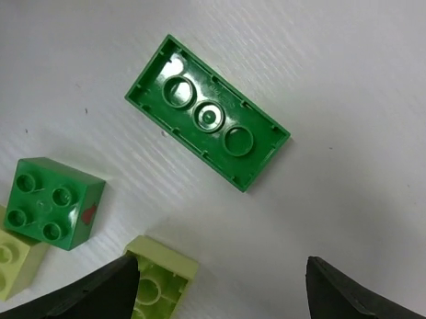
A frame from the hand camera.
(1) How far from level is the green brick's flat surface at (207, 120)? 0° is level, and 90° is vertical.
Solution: 5 degrees
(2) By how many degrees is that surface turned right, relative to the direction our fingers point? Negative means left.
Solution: -3
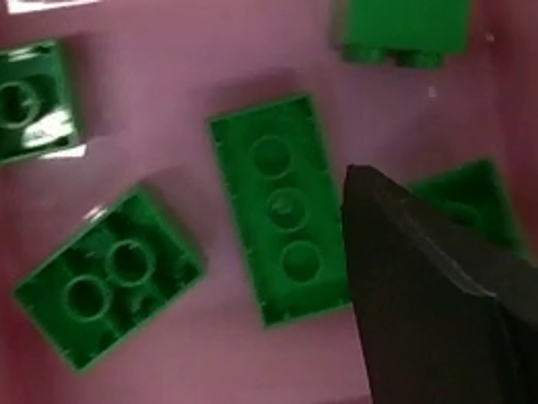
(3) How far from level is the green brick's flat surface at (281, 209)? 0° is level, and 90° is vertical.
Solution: 11 degrees
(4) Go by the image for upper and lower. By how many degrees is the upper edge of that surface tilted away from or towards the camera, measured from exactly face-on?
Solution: away by 1 degree
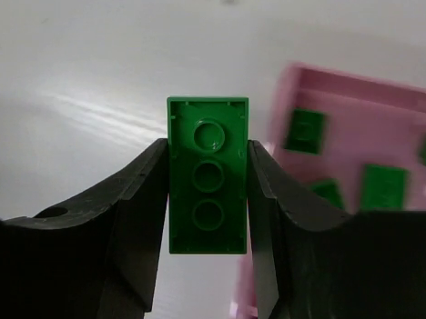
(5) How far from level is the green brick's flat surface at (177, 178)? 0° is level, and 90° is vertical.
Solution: 6 degrees
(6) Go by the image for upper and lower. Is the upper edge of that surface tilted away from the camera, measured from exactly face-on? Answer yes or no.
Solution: no
